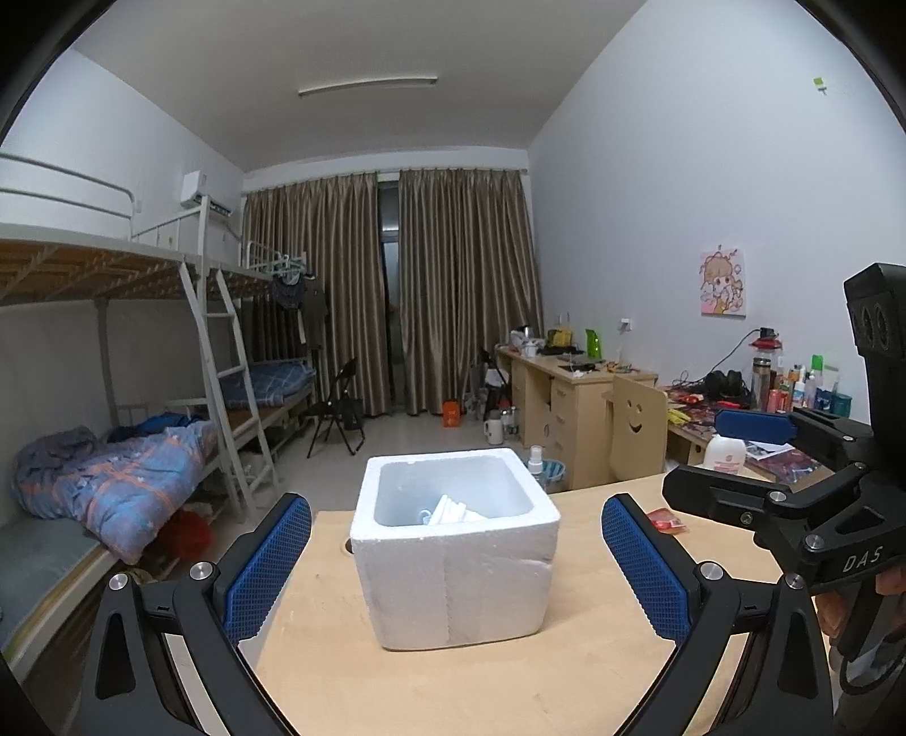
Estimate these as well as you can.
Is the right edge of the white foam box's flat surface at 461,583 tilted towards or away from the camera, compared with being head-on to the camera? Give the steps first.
Normal (right, down, forward): x=0.12, y=0.15, z=-0.98
Result: Away.
